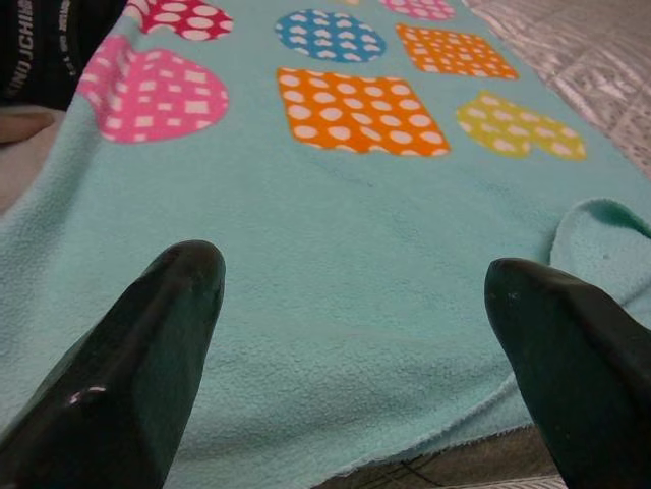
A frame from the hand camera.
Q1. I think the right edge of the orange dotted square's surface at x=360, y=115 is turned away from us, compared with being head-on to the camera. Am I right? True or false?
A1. True.

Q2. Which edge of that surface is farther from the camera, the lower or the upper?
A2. The upper edge.

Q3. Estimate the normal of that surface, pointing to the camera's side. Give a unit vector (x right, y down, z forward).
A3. [0.17, -0.68, -0.71]

